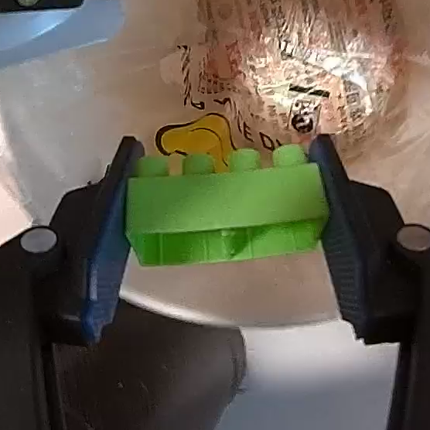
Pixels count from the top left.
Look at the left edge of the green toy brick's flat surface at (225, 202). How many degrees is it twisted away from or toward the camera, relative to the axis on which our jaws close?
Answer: 0°.
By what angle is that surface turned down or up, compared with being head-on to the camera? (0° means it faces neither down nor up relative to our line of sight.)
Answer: Up by 21°.
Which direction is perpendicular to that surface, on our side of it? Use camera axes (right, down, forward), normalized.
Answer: [-0.01, -0.33, -0.94]
